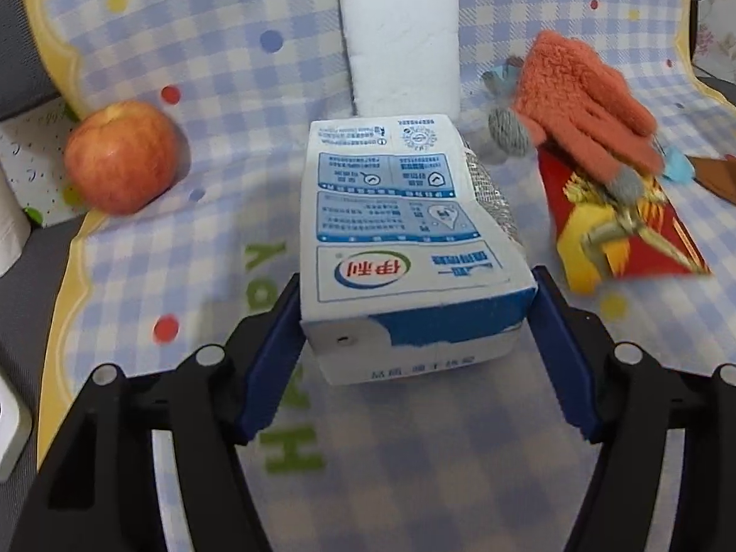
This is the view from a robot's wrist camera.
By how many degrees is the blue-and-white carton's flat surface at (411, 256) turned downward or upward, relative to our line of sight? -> up by 48°
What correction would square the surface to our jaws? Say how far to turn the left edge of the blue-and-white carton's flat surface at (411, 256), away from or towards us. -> turn it away from us by 4°
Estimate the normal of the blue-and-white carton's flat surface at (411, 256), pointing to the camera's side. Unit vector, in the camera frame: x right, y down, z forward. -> x=0.01, y=-0.70, z=-0.71
